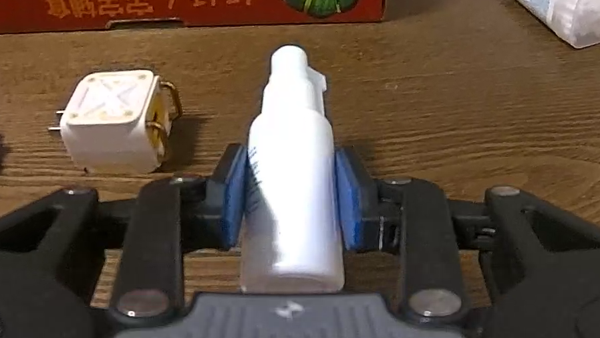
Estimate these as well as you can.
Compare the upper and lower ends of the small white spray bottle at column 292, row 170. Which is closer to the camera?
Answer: the lower end
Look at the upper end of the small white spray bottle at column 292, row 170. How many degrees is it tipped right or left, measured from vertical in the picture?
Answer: 1 deg right
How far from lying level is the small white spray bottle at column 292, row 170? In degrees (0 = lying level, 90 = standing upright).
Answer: 1 deg
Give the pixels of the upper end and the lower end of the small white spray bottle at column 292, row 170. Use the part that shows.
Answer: column 294, row 45 and column 290, row 293
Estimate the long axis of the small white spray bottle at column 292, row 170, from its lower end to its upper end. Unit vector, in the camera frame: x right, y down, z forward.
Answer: (0.00, -0.72, 0.69)
